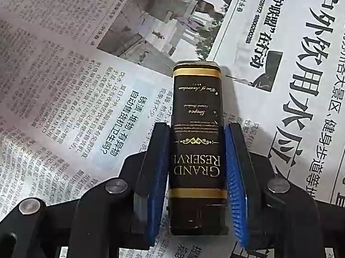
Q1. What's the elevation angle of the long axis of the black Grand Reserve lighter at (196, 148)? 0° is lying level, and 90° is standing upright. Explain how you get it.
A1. Ends: upper (195, 61); lower (197, 235)
Axis, lower to upper (right, down, forward): [0.03, -0.96, 0.29]
Up: [-0.15, -0.24, -0.96]
Result: 3°.

